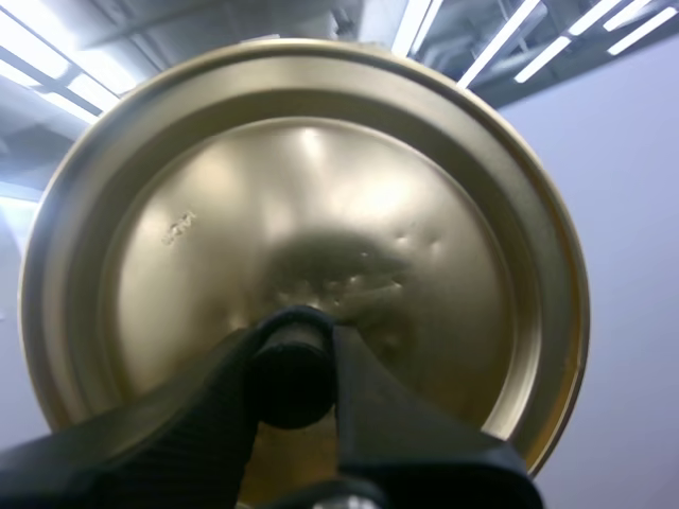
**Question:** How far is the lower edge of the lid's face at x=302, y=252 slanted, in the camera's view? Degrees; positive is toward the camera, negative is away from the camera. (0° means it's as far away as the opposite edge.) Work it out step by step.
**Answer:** Normal (right, down, forward): [-0.02, 0.13, -0.99]
Result: -8

